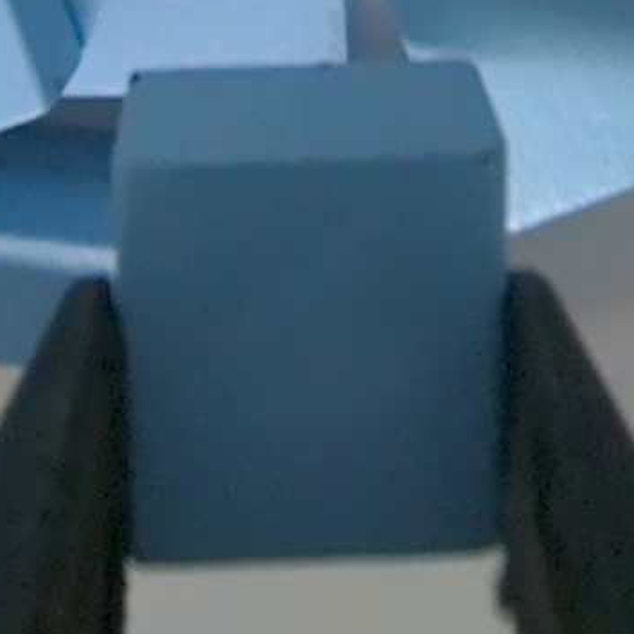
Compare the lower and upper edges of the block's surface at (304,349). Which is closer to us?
the upper edge

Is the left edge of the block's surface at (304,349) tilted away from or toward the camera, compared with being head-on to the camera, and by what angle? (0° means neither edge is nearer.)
2 deg toward the camera

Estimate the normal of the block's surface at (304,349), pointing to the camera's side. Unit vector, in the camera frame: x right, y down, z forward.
x=0.03, y=0.50, z=-0.87

